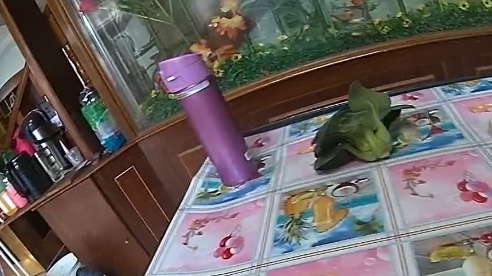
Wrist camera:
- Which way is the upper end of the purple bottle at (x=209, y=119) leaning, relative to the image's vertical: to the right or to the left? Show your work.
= Ends: upper (x=174, y=53); lower (x=243, y=185)
Result: Left.
